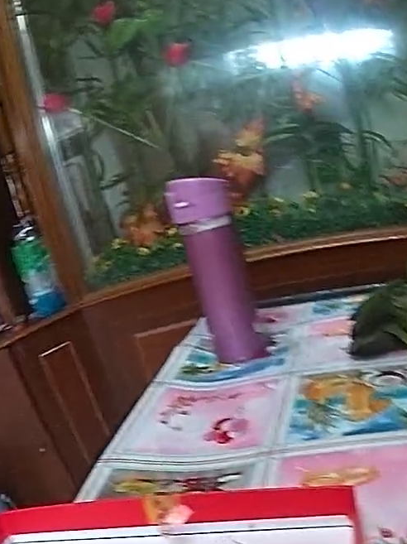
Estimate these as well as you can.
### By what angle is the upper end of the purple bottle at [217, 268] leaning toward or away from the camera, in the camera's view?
toward by 11 degrees

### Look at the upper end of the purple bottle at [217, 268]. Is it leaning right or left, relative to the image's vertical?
left

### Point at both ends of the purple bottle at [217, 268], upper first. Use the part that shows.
[192, 175] and [242, 363]

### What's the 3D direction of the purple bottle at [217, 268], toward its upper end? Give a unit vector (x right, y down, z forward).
x=-0.27, y=-0.95, z=-0.18

